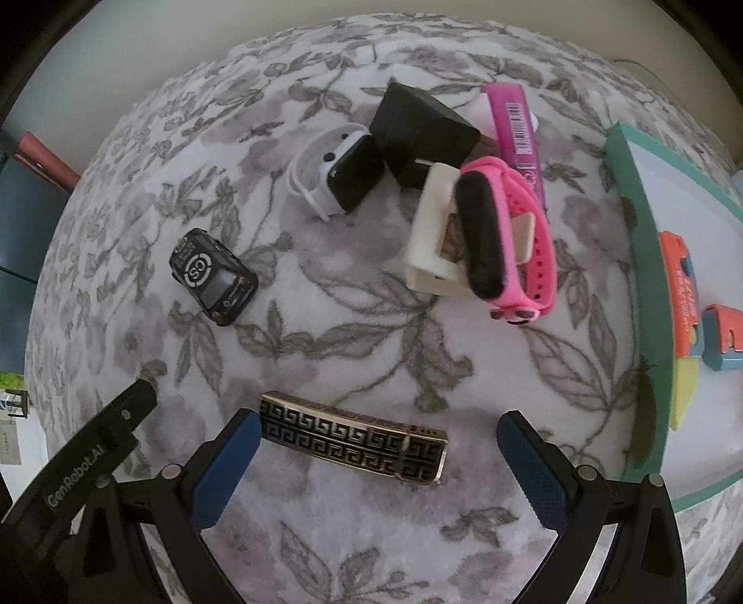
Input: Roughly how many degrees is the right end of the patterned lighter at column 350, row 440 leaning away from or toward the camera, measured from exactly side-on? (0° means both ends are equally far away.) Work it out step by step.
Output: Ends: right column 446, row 459; left column 256, row 411
Axis, left to right (right, down, forward): [0.96, 0.14, -0.22]
Result: Toward the camera by 13°
